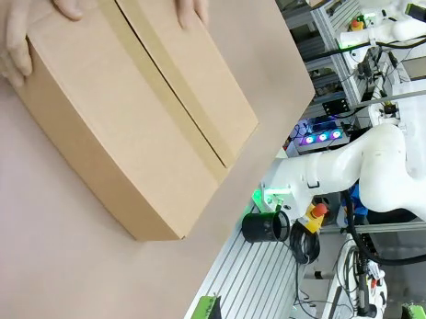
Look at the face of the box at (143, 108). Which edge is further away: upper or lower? Upper.
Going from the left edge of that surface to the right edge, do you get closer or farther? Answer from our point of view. Farther.
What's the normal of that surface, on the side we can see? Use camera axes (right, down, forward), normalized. [0.71, -0.18, -0.69]
